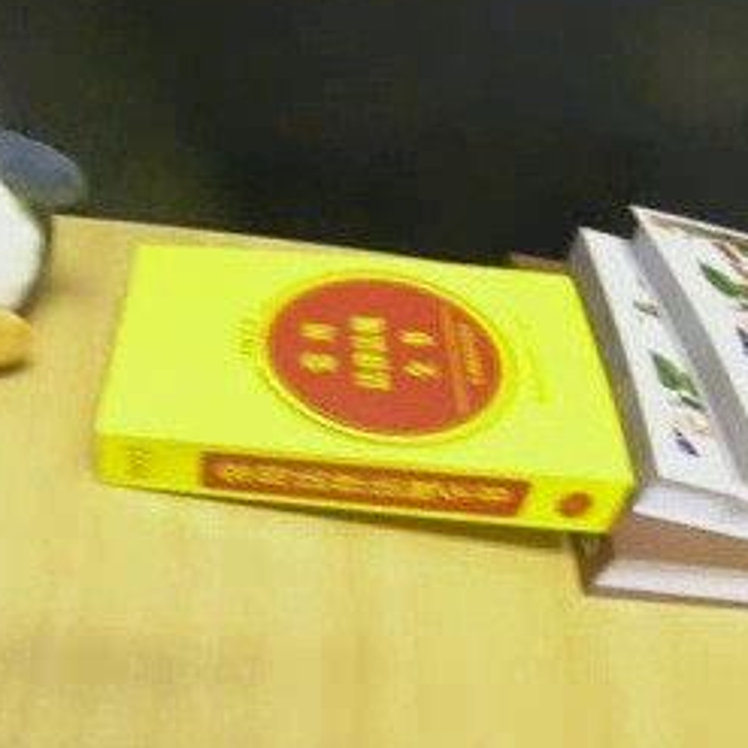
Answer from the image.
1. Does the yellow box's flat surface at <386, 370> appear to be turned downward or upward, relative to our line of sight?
up
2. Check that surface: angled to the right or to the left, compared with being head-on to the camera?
right
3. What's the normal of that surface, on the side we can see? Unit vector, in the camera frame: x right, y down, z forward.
[0.13, -0.74, -0.66]
